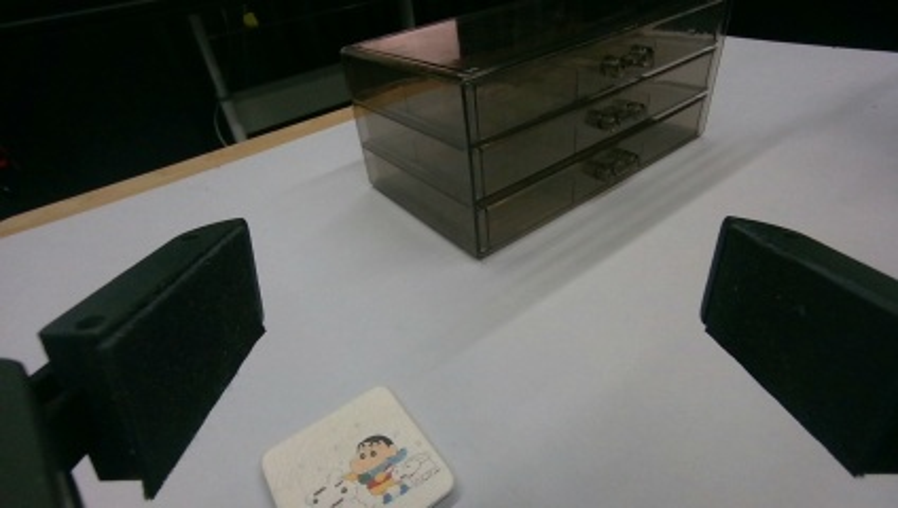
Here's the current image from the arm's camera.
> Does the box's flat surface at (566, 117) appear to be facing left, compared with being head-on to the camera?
no
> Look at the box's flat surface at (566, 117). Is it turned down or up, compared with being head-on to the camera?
down
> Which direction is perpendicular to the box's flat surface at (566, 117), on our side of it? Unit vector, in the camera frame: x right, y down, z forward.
(0.59, 0.41, -0.70)
